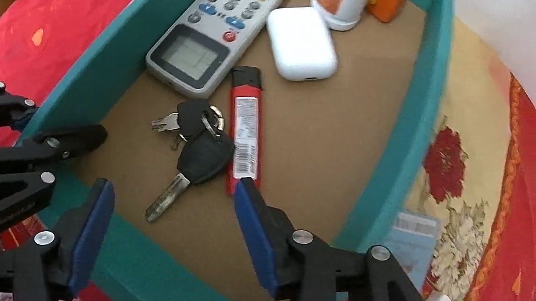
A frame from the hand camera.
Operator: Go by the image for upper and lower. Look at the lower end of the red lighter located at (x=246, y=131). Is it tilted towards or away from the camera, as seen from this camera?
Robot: towards the camera
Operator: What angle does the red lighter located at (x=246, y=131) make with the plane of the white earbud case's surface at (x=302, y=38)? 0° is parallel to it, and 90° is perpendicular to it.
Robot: 2°
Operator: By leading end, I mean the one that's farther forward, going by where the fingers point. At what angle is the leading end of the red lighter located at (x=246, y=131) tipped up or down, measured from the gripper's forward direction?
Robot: up by 56°
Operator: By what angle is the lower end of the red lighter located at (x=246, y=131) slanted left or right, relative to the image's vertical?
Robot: left by 2°
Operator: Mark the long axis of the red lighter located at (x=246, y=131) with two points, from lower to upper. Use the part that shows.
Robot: (x=243, y=195) and (x=247, y=66)
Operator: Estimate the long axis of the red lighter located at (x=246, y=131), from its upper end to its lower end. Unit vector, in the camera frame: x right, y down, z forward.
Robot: x=-0.01, y=0.98, z=-0.22
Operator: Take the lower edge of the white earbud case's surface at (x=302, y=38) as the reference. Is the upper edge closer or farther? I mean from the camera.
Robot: farther
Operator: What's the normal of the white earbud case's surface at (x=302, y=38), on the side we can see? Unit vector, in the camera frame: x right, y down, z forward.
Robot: x=0.02, y=-0.18, z=-0.98
